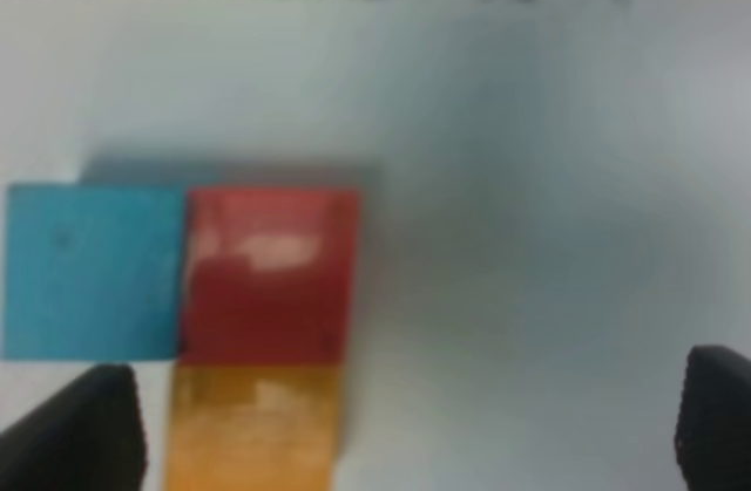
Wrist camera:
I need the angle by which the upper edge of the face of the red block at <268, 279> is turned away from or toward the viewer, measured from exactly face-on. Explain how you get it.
Normal (right, down, forward): (0.08, 0.07, -0.99)
Result: toward the viewer by 7 degrees
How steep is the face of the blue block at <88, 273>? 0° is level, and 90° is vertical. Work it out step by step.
Normal (right, down, forward): (0.12, 0.06, -0.99)
Up: (0.01, 0.08, -1.00)
Result: 6 degrees
